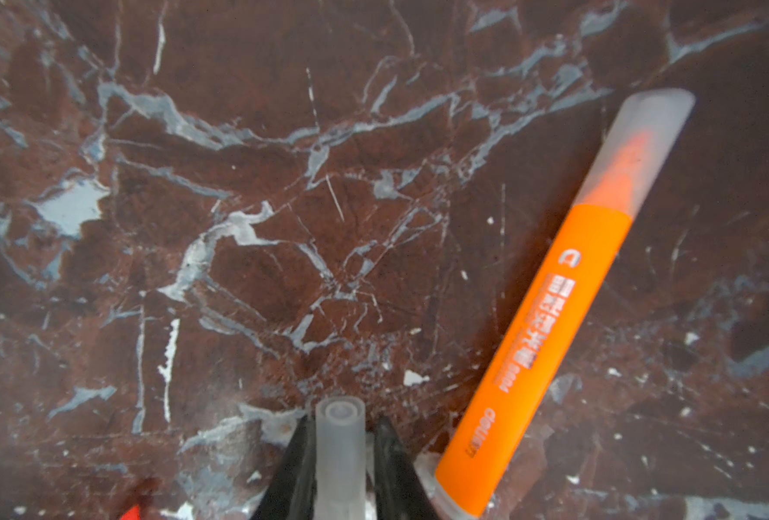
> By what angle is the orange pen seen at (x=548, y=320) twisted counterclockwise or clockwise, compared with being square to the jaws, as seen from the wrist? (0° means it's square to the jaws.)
Clockwise by 30°.
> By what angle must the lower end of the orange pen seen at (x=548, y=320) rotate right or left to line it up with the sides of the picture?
Turn it right by 27°.
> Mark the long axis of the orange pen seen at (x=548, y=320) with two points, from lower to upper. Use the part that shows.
(x=448, y=515) and (x=667, y=88)
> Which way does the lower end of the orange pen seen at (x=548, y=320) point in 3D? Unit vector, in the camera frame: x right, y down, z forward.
x=-0.46, y=0.89, z=-0.05
